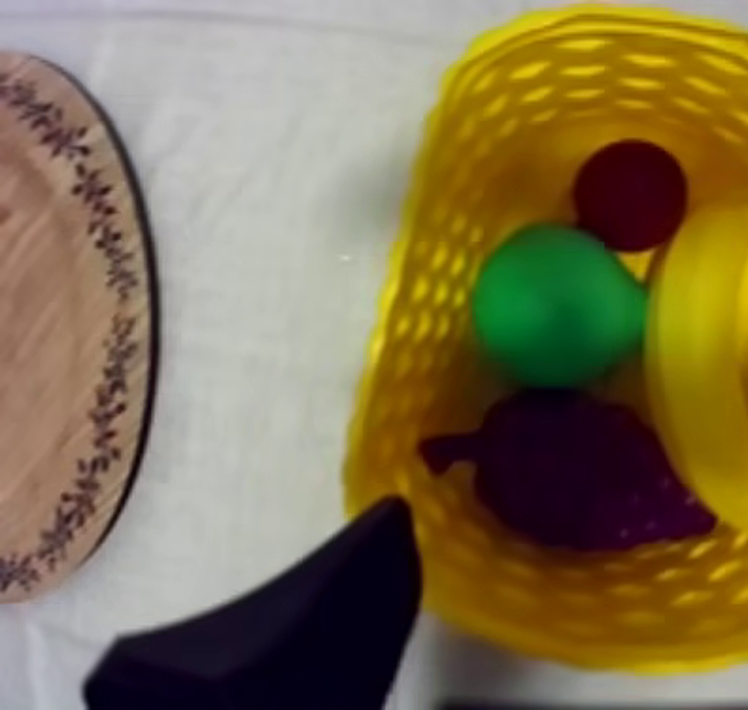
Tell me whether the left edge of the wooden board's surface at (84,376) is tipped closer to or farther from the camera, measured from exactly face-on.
Farther.
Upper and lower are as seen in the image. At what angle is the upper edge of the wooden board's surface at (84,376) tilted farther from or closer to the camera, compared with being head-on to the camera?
Closer by 5°.
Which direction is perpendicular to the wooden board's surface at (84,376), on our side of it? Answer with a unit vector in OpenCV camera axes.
[-0.34, 0.03, -0.94]
